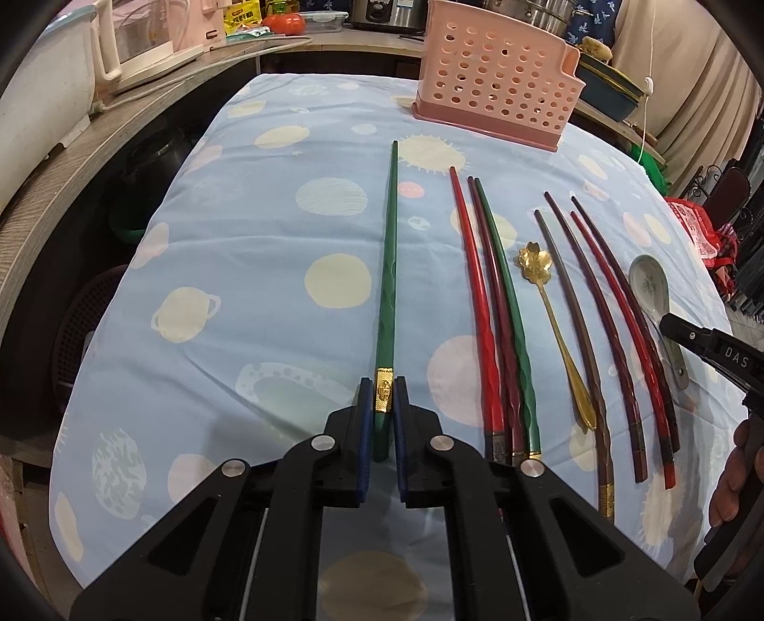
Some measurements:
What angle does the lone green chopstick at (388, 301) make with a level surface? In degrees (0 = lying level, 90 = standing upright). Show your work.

Ends: upper (394, 140); lower (381, 461)
Axis, lower to upper (right, down, forward): (0.04, -0.85, 0.53)
Up: (0.09, -0.49, -0.86)
Result: 2°

